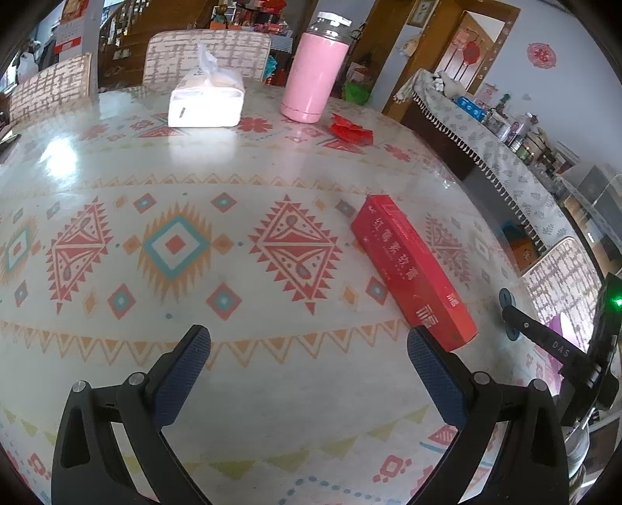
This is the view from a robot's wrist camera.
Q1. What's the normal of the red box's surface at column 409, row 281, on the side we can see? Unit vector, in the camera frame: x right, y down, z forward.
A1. x=-0.86, y=0.18, z=-0.47

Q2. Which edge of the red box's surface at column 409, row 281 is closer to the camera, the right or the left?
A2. right

